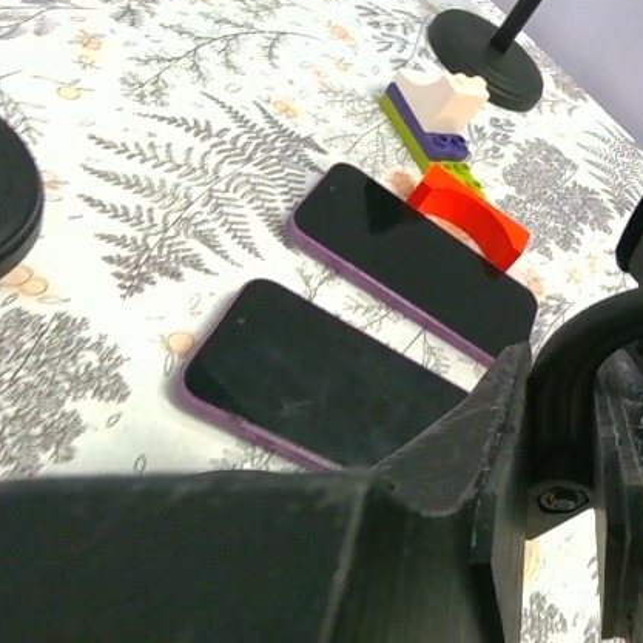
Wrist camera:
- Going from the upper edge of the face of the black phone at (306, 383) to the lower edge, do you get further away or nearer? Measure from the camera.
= Nearer
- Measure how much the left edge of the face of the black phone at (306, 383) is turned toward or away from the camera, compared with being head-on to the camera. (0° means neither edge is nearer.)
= 25° toward
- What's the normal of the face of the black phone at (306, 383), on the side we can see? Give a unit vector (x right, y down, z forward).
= x=0.39, y=-0.51, z=-0.76
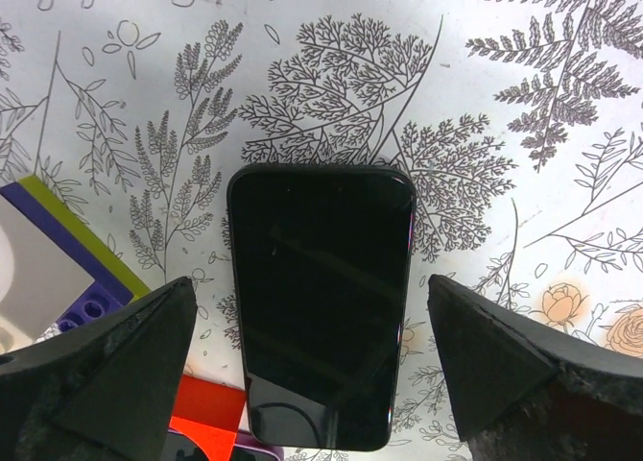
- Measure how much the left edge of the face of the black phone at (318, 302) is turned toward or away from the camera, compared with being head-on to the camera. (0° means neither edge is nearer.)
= 5° away
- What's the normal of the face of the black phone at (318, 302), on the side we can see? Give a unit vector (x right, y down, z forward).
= x=-0.06, y=0.41, z=-0.91
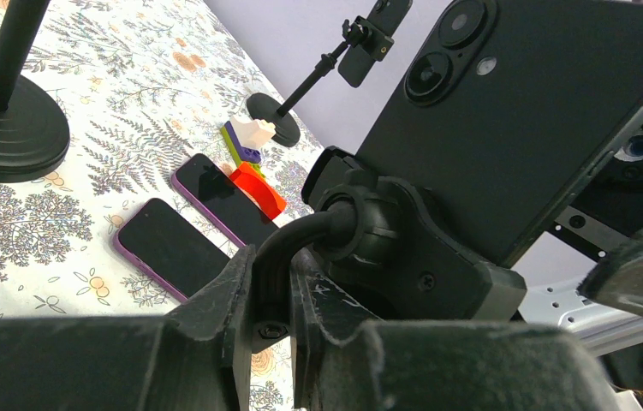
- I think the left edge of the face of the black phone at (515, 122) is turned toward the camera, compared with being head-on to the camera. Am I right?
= No
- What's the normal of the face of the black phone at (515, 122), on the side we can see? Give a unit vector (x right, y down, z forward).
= x=-0.74, y=-0.12, z=-0.66
